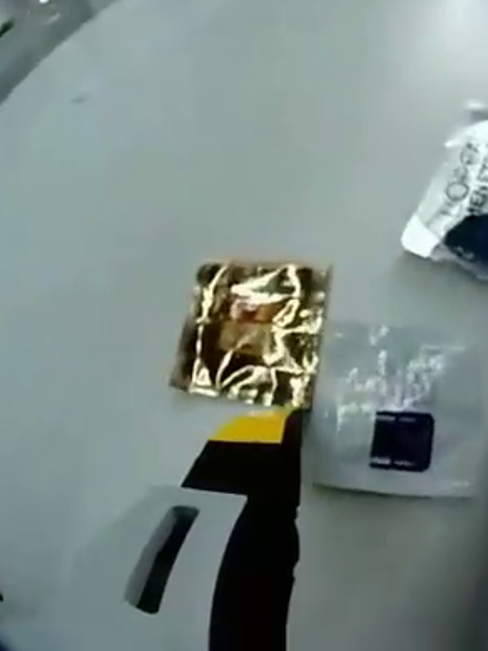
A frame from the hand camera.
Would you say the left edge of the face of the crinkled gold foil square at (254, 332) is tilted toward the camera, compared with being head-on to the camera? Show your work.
Normal (right, down, forward): (-0.38, -0.31, -0.87)
Result: No

